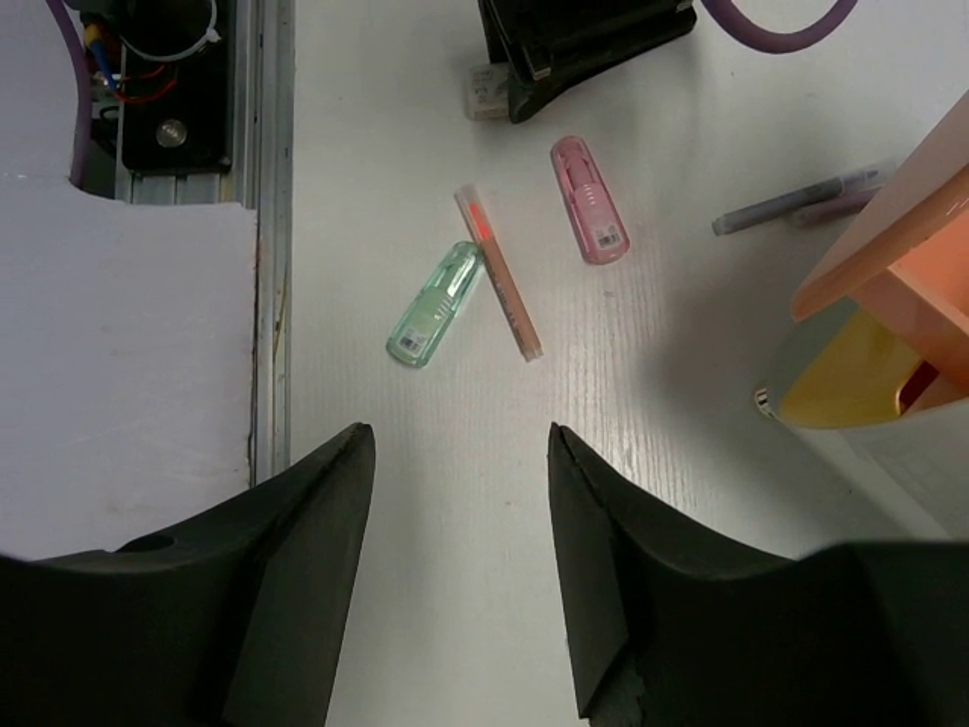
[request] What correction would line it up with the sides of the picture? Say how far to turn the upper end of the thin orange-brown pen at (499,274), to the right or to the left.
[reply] Turn it right by 23°.
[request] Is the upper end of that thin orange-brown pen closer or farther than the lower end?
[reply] Farther.
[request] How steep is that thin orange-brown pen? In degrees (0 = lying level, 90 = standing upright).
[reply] 1°.
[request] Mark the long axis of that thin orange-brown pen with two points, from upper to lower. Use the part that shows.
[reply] (462,187) and (535,359)
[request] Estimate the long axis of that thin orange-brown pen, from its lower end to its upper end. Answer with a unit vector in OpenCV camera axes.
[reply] (-0.37, -0.91, 0.15)
